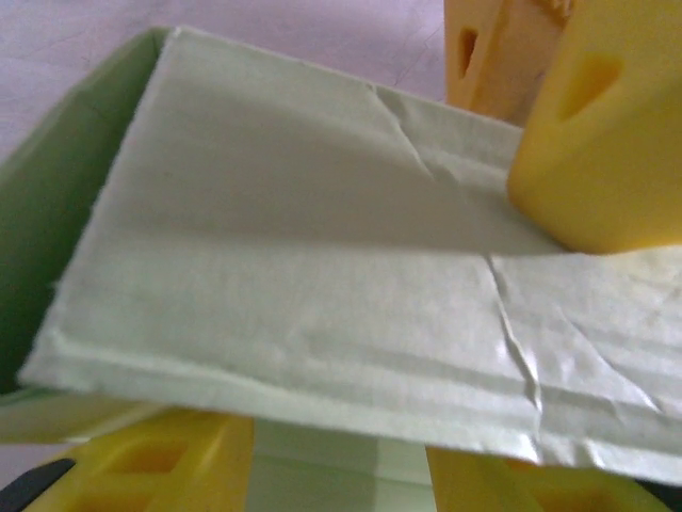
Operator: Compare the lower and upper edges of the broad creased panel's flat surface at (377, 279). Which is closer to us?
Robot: the lower edge
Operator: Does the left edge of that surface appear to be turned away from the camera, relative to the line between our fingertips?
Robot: no
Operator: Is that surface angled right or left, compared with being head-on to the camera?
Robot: right
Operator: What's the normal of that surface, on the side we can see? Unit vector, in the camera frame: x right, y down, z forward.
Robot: x=0.26, y=-0.44, z=-0.86
